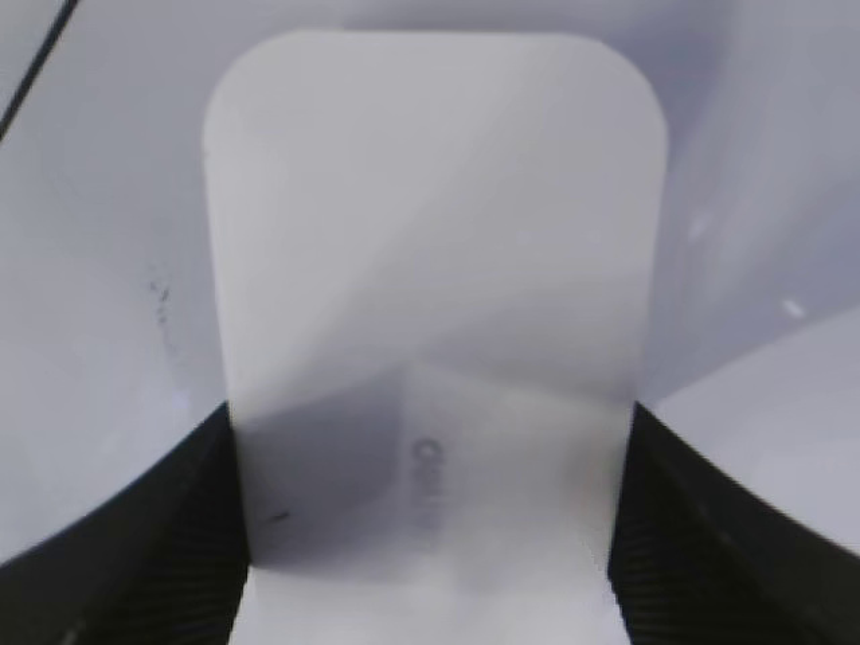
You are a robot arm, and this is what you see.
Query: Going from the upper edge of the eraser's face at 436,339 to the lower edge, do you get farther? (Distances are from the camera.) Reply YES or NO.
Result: YES
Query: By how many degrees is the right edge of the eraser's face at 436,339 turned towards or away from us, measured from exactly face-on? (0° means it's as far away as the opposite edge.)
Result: 1° towards us
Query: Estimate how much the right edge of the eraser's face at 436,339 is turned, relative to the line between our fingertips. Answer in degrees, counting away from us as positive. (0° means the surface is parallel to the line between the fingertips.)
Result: -3
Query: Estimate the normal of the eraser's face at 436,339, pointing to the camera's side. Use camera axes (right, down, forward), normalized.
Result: x=-0.02, y=0.36, z=-0.93
